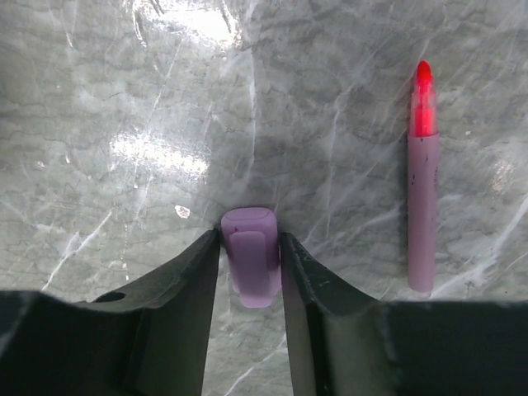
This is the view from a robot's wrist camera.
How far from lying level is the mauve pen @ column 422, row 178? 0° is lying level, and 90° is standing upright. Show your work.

Ends: lower column 420, row 291; upper column 422, row 60
Axis, upper to lower (right, down, forward): [0.21, 0.87, 0.45]
Up: [-0.03, 0.43, -0.90]
Result: 2 deg.

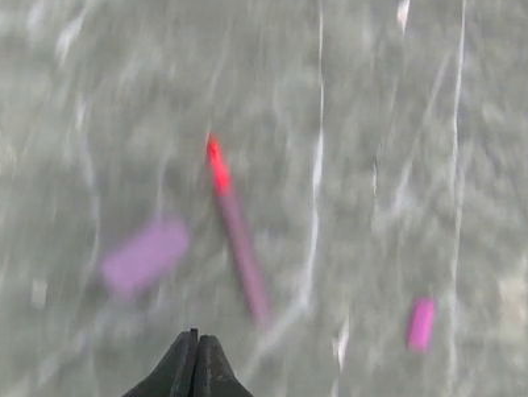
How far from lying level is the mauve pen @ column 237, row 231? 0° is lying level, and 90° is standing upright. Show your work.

Ends: lower column 264, row 324; upper column 209, row 136
Axis, upper to lower (right, down, forward): [0.27, 0.95, 0.18]
Up: [0.43, 0.01, -0.90]
Result: 2 deg.

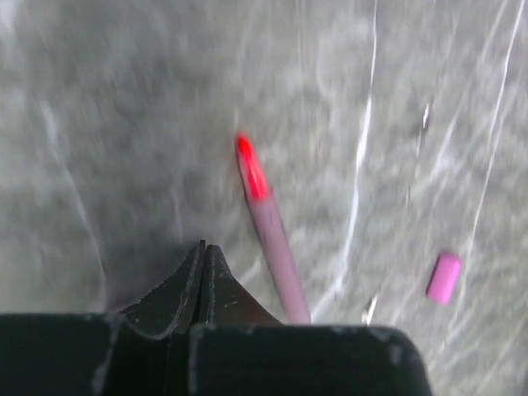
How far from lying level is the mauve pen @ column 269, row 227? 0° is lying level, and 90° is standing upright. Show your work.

Ends: upper column 238, row 133; lower column 301, row 325
Axis, lower to upper (right, down, forward): [-0.25, -0.79, -0.55]
Up: [0.52, 0.32, -0.80]
Result: 3 deg.

